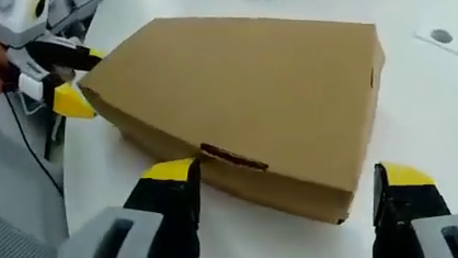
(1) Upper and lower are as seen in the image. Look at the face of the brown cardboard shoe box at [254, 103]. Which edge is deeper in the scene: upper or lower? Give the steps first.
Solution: Normal (right, down, forward): [-0.30, -0.61, -0.74]
Result: upper
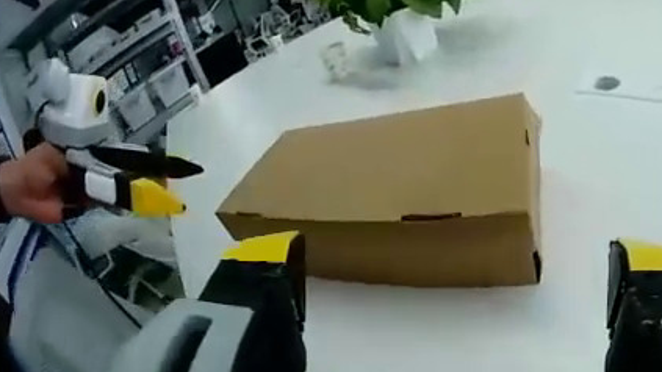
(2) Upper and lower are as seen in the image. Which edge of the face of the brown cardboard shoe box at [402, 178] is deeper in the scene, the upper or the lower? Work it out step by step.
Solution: Normal (right, down, forward): [-0.43, -0.74, -0.51]
Result: upper
